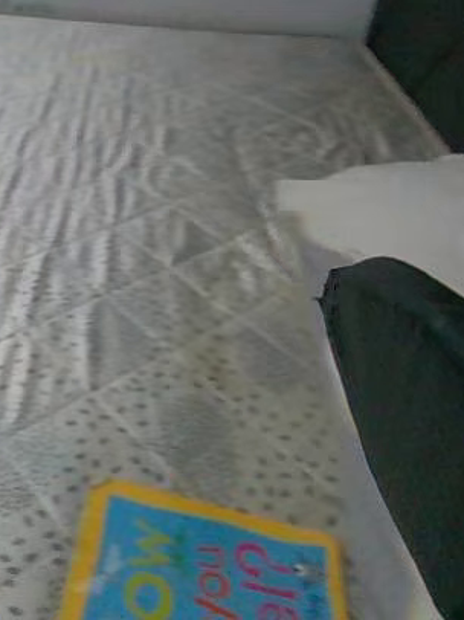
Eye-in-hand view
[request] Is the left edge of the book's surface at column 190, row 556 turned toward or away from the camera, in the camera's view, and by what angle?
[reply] 13 degrees toward the camera
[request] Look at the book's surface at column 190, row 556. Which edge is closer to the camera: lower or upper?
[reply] the lower edge
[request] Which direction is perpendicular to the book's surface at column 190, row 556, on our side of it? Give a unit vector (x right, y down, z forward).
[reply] (0.23, -0.73, -0.64)
